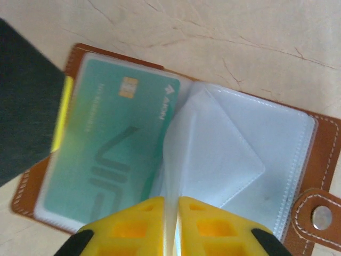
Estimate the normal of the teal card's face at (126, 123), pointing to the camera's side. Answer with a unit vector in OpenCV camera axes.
[-0.05, -0.05, -1.00]
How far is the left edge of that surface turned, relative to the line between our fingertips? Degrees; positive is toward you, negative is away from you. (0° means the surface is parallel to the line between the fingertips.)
-3
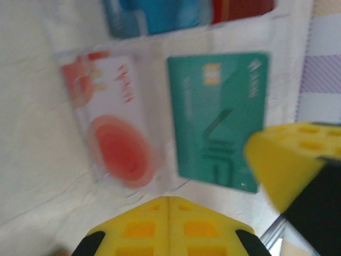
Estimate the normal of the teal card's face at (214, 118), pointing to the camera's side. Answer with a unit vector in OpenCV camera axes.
[-0.38, 0.36, -0.85]
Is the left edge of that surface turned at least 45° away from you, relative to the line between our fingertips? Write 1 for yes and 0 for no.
0
